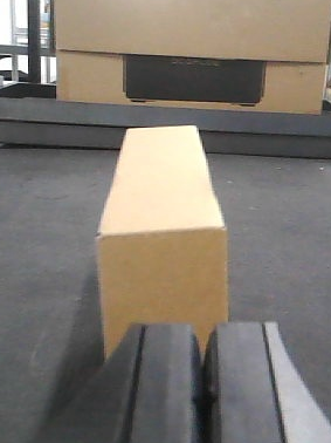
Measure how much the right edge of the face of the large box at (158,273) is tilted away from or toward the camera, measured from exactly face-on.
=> Away by 5°.
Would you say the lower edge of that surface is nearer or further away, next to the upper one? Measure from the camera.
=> Further away.
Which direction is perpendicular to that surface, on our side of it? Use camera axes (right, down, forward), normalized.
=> (0.09, 0.35, -0.93)
